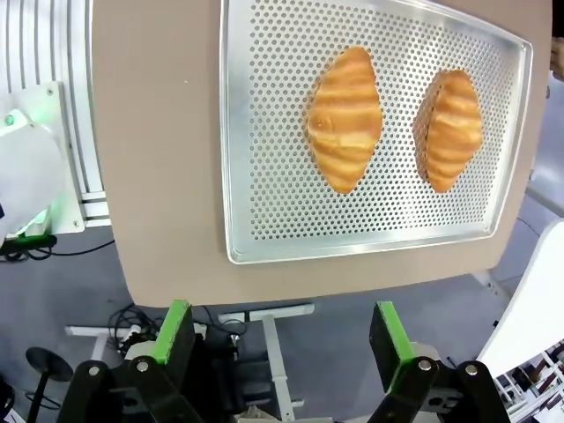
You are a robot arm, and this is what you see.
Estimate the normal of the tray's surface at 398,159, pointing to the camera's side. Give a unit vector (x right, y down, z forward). [0.18, 0.44, -0.88]
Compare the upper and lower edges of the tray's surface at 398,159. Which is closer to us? upper
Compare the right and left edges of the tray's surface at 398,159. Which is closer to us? left
